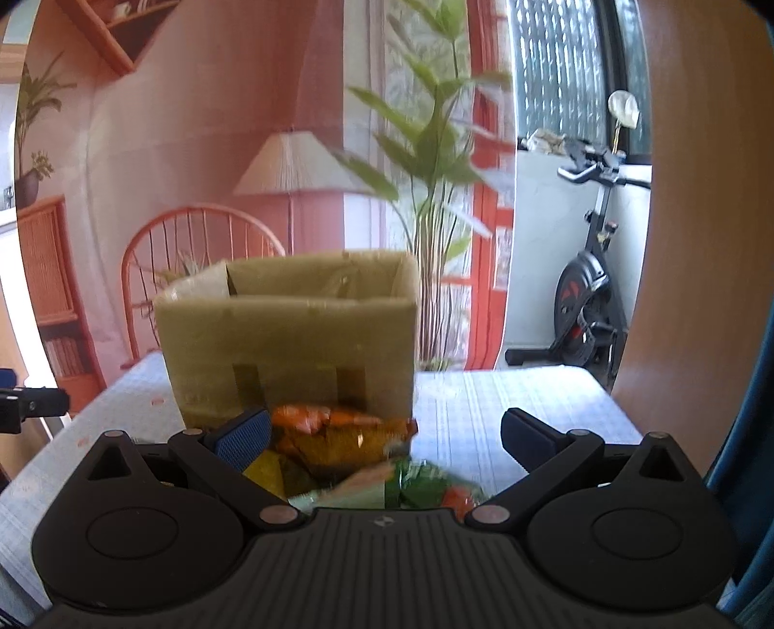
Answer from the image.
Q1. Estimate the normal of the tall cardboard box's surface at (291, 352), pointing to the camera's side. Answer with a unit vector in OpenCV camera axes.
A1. x=-0.05, y=0.37, z=-0.93

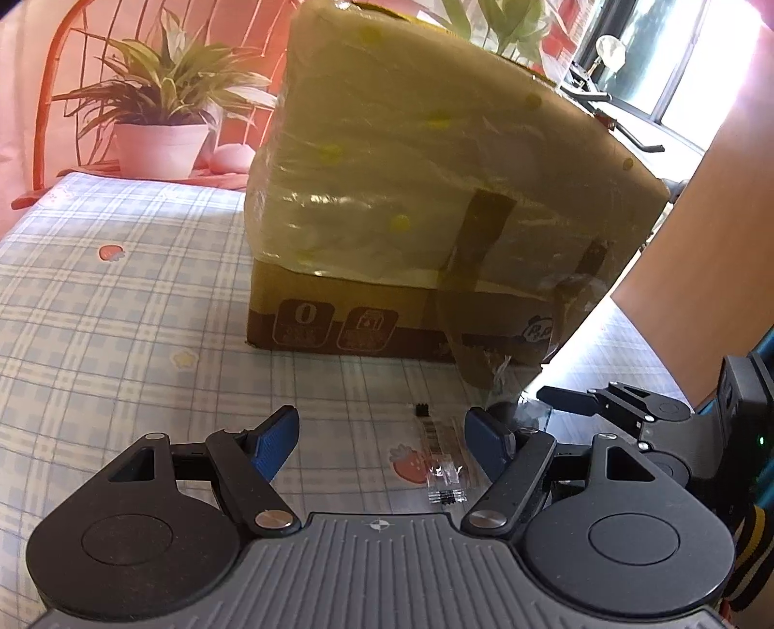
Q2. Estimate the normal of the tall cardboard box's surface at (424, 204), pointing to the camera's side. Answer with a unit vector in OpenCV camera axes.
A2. x=0.20, y=0.70, z=-0.69

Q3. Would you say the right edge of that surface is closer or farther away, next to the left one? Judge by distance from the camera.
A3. Farther away.

